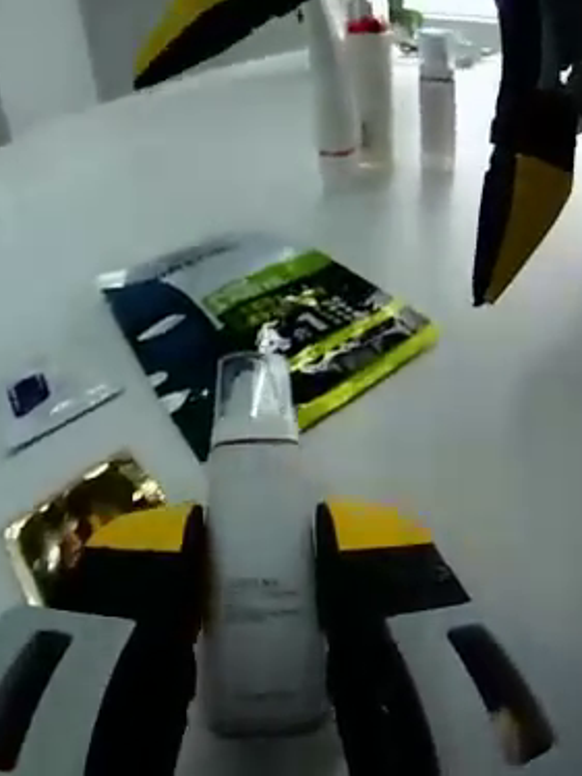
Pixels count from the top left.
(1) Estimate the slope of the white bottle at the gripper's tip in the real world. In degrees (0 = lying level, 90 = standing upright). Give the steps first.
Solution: Ends: lower x=264, y=735; upper x=255, y=352
Axis, upper to lower (right, down, forward): [0.07, 0.77, -0.63]
Up: [-0.09, -0.66, -0.74]
Result: 3 deg
